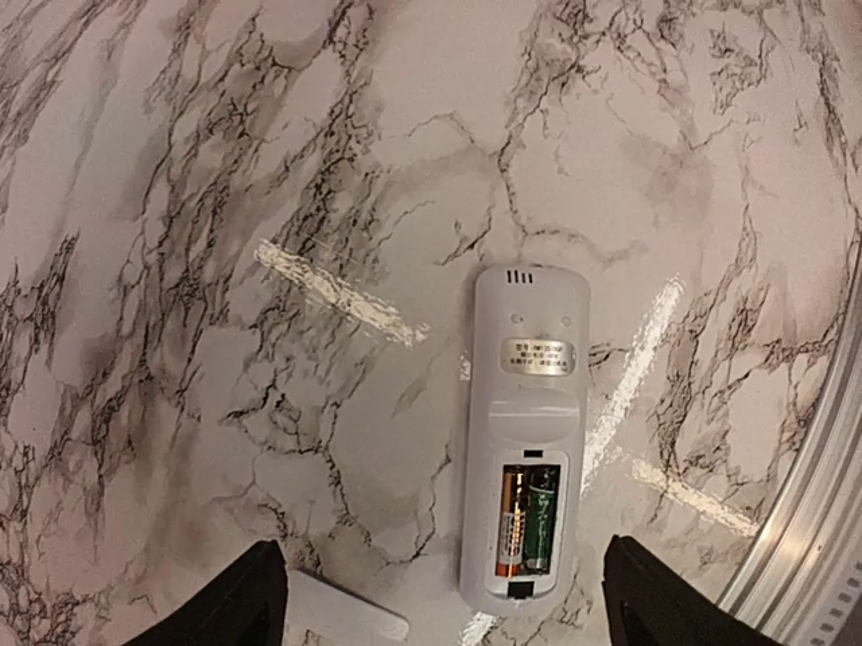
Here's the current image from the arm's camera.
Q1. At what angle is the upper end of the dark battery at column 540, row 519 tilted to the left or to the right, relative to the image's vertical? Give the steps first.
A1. Ends: upper column 544, row 465; lower column 536, row 573
Result: 4 deg to the right

